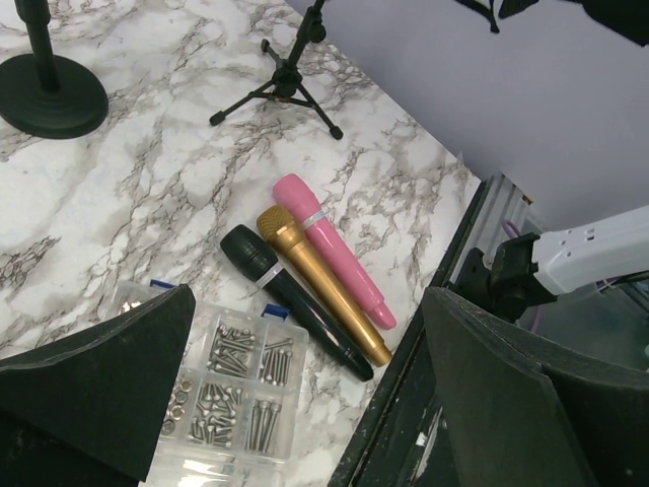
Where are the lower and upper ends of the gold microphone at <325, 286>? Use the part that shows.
<388, 361> and <264, 212>
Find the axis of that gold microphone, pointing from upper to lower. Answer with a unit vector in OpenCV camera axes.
(0.63, 0.77, 0.04)
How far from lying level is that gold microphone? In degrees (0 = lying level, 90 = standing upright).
4 degrees
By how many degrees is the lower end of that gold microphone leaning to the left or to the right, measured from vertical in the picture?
40 degrees to the right
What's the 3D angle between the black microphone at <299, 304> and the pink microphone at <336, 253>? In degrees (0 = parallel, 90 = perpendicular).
9 degrees
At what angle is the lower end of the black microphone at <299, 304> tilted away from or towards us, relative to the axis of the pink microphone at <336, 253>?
4 degrees away from us
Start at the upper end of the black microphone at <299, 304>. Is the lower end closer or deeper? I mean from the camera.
deeper
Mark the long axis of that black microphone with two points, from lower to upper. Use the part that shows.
<371, 378> and <229, 231>
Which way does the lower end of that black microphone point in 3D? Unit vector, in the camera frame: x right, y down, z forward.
(0.68, 0.73, 0.11)
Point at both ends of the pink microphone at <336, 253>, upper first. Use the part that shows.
<282, 177> and <390, 329>
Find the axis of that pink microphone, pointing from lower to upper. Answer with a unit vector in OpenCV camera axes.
(-0.58, -0.81, -0.01)
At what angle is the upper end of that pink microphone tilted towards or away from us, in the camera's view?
3 degrees towards us
